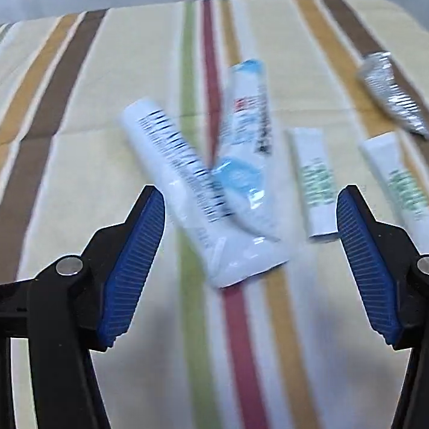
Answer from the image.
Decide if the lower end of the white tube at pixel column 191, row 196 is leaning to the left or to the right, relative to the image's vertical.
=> to the right
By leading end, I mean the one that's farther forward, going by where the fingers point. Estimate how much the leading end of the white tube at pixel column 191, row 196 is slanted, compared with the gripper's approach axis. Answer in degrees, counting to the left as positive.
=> 38
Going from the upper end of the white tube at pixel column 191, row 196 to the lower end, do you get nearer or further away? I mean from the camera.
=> nearer
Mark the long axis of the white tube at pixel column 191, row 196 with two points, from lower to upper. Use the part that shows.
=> column 254, row 285 and column 133, row 102
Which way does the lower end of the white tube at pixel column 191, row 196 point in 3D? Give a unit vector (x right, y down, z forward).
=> x=0.51, y=0.74, z=-0.43
